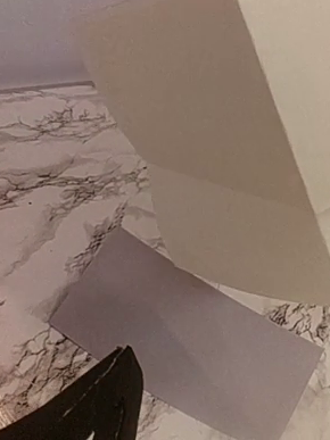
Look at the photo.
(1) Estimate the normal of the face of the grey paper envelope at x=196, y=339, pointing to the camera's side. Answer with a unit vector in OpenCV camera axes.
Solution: (-0.03, -0.31, -0.95)
